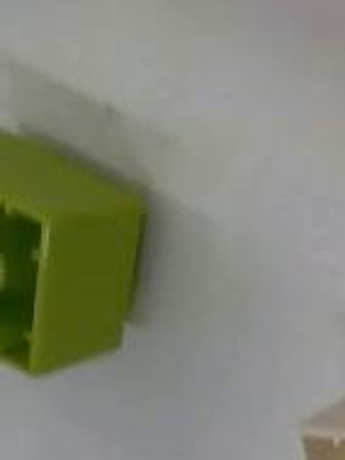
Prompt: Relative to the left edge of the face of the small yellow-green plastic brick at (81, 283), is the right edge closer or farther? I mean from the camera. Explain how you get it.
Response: Normal (right, down, forward): x=0.73, y=0.37, z=-0.57
Result: farther

